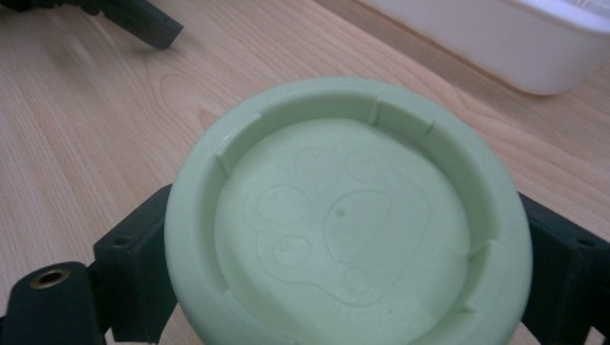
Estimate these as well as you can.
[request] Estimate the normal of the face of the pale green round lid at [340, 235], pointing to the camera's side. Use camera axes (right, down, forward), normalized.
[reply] x=-0.01, y=-0.47, z=-0.88
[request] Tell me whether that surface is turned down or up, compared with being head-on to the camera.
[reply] up
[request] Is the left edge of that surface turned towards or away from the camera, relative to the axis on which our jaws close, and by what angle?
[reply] 1 degree away from the camera
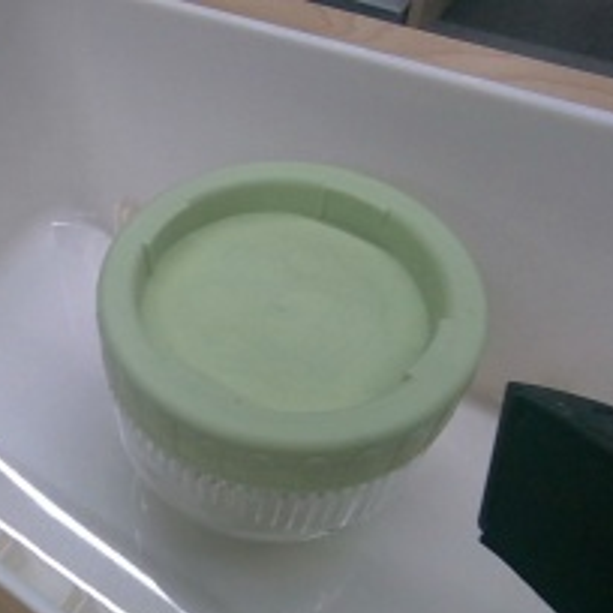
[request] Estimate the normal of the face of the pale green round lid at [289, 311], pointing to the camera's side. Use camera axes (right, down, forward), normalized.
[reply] x=0.14, y=-0.64, z=-0.75
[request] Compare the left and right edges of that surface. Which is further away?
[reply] the right edge
